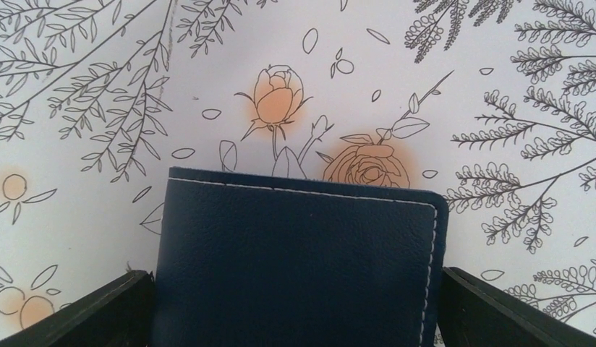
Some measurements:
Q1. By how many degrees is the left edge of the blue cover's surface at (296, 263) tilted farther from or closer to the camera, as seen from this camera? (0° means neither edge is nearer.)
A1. farther from the camera by 3 degrees

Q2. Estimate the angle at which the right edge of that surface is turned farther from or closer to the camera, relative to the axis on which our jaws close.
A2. closer to the camera by 2 degrees

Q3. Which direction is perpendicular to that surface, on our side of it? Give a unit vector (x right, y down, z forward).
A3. [-0.04, 0.01, -1.00]

